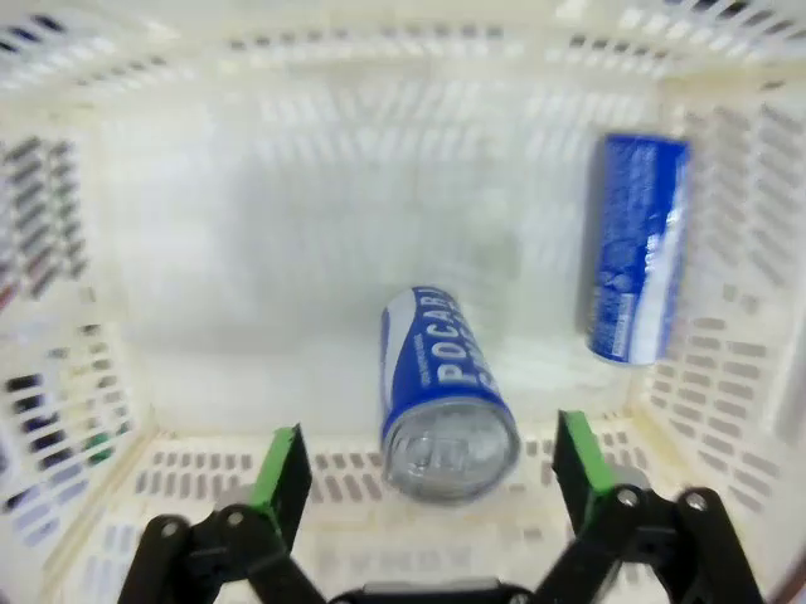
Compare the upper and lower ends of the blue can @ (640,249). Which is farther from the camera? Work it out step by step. Ends: upper (648,135); lower (622,363)
Axis, lower to upper (right, down, forward): [0.00, -0.95, -0.32]
Result: Lower.
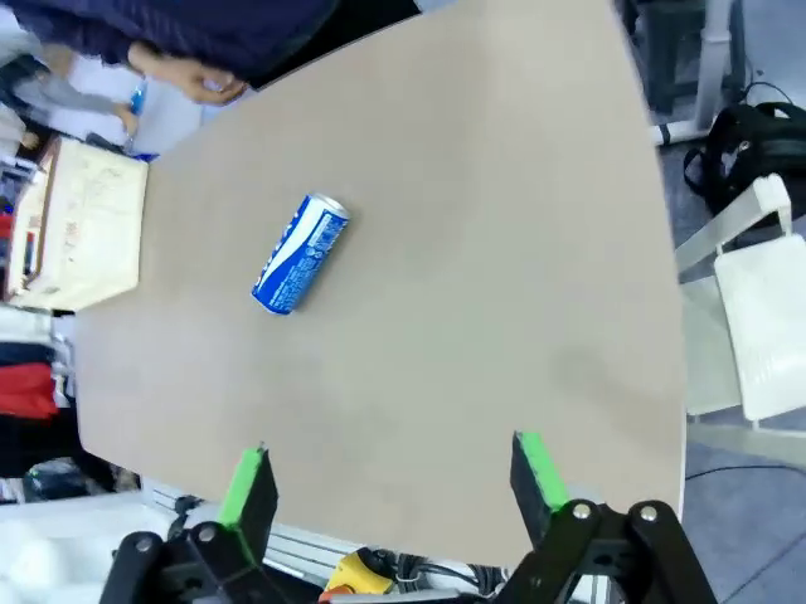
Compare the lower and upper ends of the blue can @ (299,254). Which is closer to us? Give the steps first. Ends: lower (268,309); upper (331,199)
Axis, upper to lower (right, down, forward): [-0.54, 0.80, 0.26]
Result: Upper.
